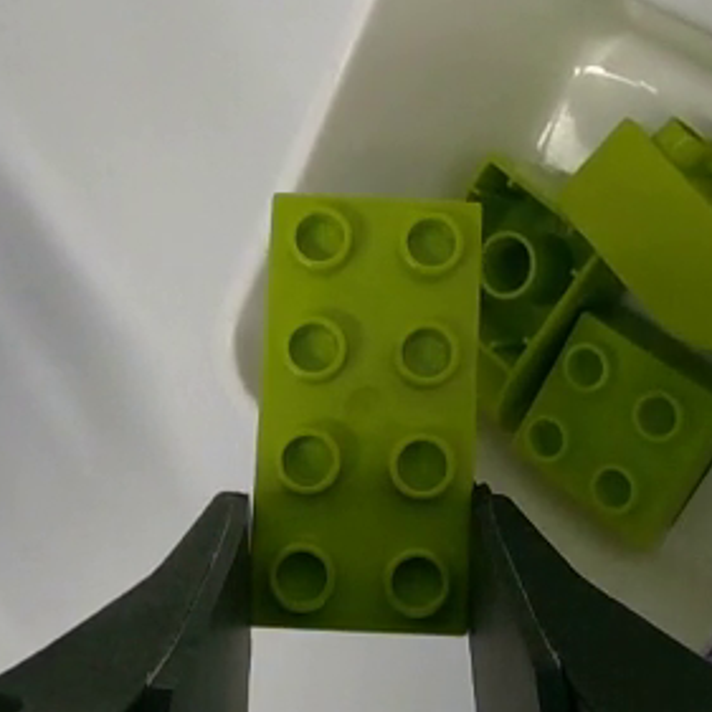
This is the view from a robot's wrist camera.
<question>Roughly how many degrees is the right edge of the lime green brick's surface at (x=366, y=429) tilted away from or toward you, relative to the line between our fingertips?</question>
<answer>0°</answer>
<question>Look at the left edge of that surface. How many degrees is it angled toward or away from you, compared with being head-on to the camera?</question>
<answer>0°</answer>
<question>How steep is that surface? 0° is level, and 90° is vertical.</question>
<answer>39°</answer>
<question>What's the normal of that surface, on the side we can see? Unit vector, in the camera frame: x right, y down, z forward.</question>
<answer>[-0.01, -0.16, -0.99]</answer>
